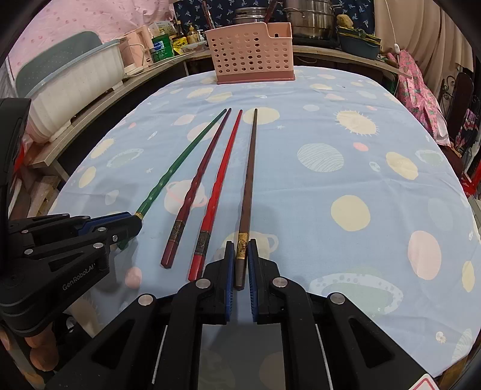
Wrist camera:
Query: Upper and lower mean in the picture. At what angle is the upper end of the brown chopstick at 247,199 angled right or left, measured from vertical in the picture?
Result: 6 deg right
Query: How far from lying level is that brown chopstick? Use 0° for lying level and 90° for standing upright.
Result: 0 deg
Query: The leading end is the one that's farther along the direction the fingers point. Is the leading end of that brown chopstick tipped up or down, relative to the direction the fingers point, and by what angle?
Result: 39 deg up
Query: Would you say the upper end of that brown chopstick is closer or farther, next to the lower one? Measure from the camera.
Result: farther
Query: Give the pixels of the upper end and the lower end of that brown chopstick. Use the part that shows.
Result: 256,108 and 237,290
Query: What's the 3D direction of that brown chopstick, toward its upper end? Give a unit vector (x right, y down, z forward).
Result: (0.10, -0.78, 0.62)
